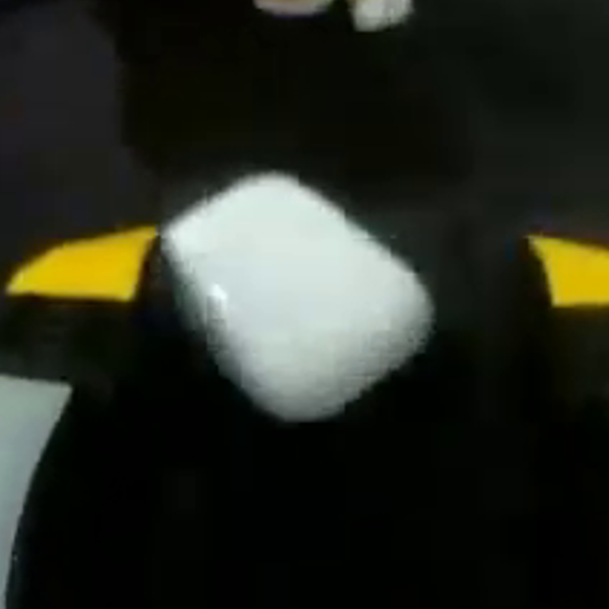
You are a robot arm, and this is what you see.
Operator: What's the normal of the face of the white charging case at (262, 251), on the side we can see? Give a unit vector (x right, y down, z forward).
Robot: [-0.15, -0.53, -0.84]
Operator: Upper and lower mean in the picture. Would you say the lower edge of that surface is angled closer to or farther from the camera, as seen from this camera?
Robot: closer to the camera
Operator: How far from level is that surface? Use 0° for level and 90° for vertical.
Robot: 8 degrees
